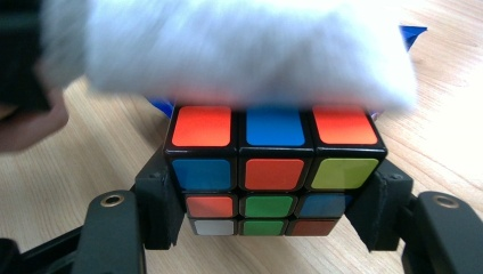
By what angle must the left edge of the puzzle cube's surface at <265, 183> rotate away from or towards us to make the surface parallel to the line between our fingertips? Turn it away from us by 1 degree.
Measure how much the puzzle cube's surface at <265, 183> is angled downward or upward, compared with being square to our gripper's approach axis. Down by 27 degrees.
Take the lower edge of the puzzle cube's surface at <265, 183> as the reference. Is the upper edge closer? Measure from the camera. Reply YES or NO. YES
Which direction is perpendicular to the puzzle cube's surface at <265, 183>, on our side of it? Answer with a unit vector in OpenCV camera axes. x=0.01, y=0.70, z=-0.72
